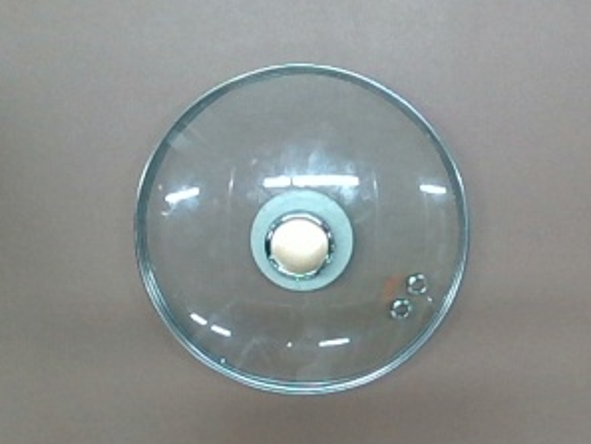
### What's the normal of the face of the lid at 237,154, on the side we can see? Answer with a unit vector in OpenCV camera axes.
x=-0.08, y=0.11, z=-0.99

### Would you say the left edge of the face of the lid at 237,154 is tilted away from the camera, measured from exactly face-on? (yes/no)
Yes.

